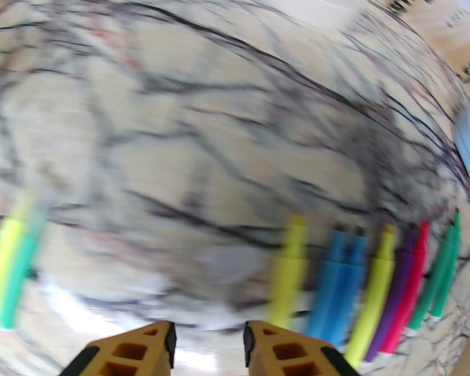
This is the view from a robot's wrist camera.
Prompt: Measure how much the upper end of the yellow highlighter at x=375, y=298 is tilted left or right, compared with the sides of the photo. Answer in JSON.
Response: {"direction": "right", "degrees": 16}

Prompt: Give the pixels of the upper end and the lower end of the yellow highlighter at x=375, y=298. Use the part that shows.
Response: x=390, y=225 and x=348, y=366

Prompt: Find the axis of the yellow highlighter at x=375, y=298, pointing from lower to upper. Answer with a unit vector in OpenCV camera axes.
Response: (0.24, -0.95, 0.21)

